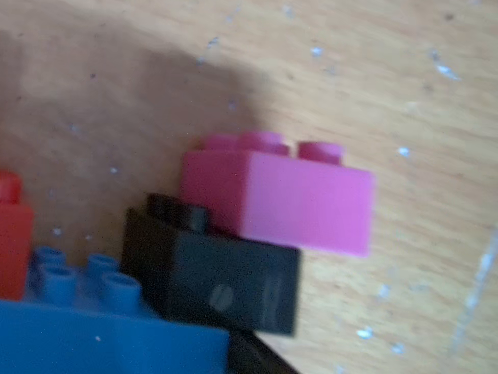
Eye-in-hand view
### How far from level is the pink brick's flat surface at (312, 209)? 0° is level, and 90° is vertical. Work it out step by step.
Normal (right, down, forward): [0.58, 0.05, -0.82]
Up: [0.59, 0.09, -0.80]
Result: 3°

